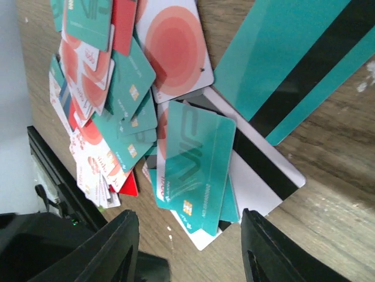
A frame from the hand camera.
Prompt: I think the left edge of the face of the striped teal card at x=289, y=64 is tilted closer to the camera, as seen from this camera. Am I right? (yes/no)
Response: No.

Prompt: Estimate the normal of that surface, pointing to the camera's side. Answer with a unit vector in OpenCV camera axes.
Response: x=-0.68, y=0.22, z=-0.69

